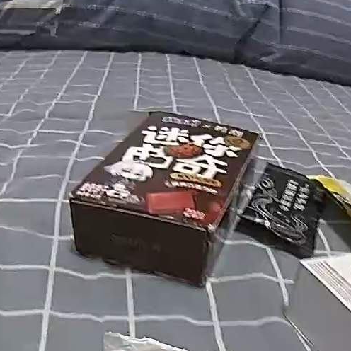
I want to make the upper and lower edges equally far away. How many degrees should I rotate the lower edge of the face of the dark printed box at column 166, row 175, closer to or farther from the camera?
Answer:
turn it farther from the camera by 59°
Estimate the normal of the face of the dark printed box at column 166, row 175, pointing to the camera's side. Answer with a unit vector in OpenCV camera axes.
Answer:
[0.07, -0.86, -0.51]
